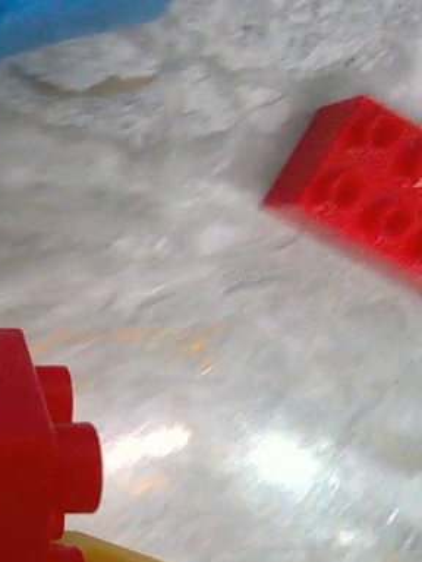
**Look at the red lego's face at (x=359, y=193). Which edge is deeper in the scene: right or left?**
the right edge

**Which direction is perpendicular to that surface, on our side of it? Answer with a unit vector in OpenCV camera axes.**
x=0.37, y=0.12, z=-0.92

